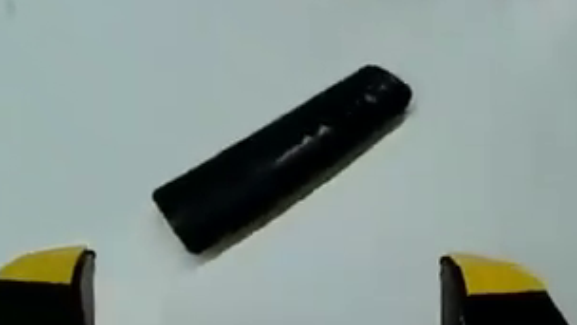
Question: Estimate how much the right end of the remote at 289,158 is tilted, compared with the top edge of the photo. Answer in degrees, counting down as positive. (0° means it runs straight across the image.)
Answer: -33

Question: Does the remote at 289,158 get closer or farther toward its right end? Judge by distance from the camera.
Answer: Farther

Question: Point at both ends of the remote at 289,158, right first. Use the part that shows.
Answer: 403,78 and 171,231

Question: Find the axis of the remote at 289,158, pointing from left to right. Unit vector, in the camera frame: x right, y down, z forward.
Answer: x=0.77, y=-0.52, z=0.36

